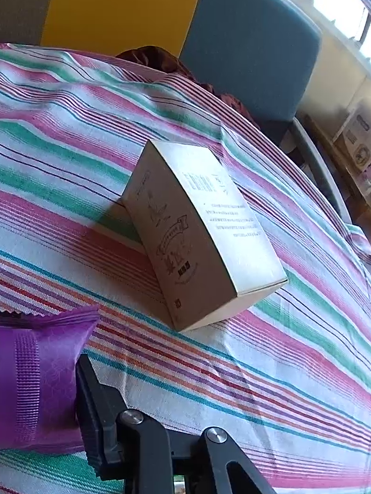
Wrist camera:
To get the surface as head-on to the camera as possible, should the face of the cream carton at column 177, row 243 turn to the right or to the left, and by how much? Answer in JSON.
{"turn": "right", "degrees": 49}
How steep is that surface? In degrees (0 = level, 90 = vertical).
89 degrees
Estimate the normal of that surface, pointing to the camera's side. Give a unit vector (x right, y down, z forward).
[-0.74, 0.09, -0.67]
